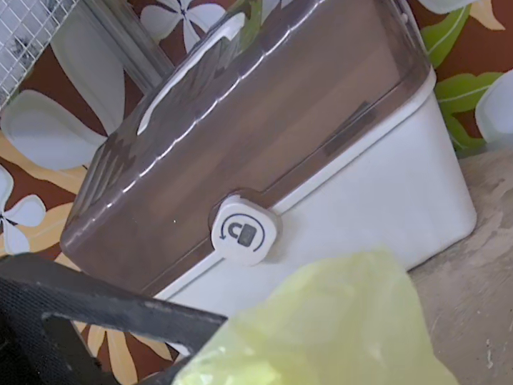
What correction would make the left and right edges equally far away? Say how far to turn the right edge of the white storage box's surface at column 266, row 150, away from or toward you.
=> turn it 3 deg away from me
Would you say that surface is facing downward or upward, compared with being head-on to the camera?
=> downward
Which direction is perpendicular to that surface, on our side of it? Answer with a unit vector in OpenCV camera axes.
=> [-0.07, 0.43, -0.90]
